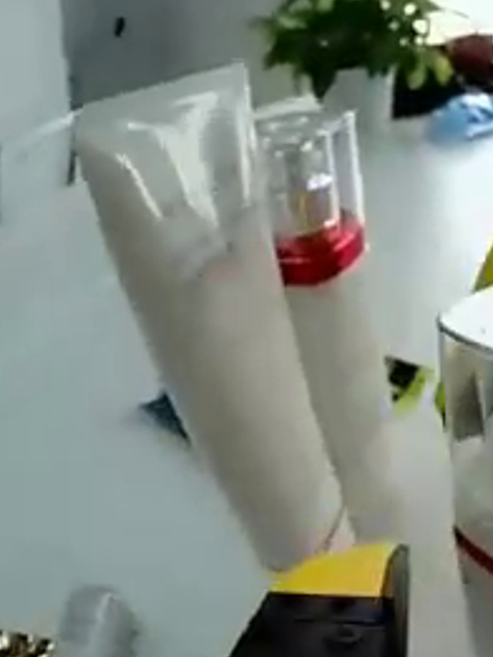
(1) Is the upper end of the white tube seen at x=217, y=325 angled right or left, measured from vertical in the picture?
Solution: Left
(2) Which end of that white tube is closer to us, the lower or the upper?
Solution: Upper
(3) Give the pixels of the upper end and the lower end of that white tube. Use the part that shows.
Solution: x=164, y=82 and x=309, y=558
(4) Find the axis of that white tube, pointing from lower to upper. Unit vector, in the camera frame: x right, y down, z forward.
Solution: [-0.27, -0.88, -0.40]
